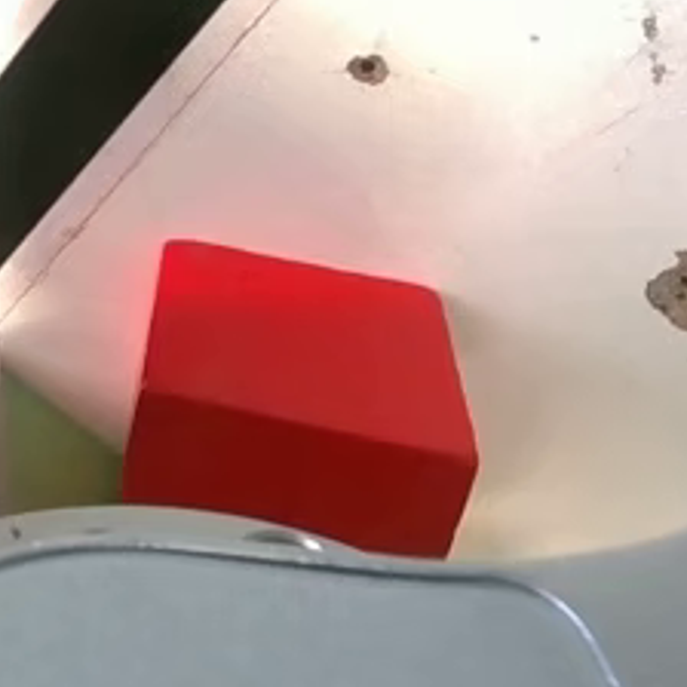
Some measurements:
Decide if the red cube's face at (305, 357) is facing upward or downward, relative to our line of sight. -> upward
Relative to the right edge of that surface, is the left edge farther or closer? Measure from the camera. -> closer
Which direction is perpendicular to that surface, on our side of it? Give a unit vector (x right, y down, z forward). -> (0.25, -0.82, -0.52)
